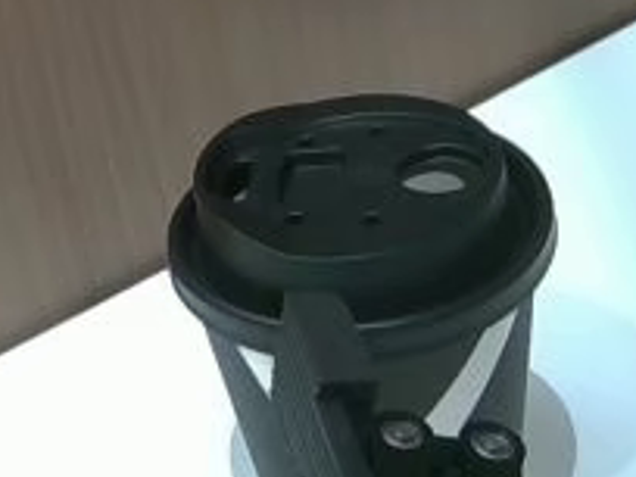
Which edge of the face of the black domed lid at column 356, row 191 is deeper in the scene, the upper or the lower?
the upper edge

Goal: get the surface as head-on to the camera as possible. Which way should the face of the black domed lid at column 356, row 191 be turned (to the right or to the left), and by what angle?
turn it 6° to the right

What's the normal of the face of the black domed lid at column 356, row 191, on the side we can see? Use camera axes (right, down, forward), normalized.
(-0.08, -0.77, -0.63)

